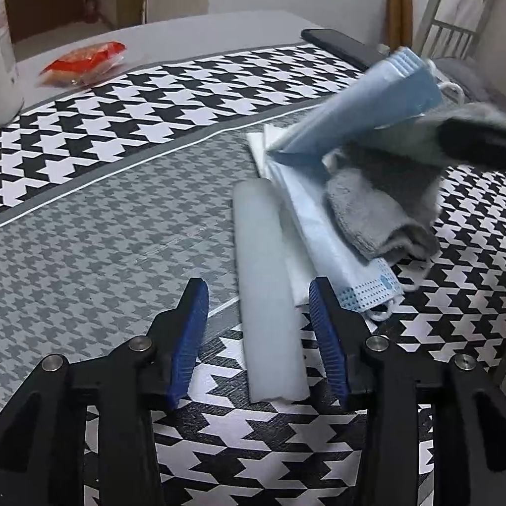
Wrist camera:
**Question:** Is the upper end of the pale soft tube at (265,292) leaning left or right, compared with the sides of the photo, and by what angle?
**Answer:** Left by 7°

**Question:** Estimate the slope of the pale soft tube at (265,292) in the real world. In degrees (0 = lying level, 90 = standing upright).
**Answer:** 5°

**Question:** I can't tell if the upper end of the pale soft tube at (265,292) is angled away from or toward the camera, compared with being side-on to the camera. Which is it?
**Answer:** Away

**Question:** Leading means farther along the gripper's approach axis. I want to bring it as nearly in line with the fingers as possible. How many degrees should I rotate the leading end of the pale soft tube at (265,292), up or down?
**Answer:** Turn it down by 40°

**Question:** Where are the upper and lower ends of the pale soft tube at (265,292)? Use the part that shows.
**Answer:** (252,180) and (279,402)

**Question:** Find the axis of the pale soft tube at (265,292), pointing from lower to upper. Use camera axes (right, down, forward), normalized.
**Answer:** x=-0.09, y=-0.90, z=0.43

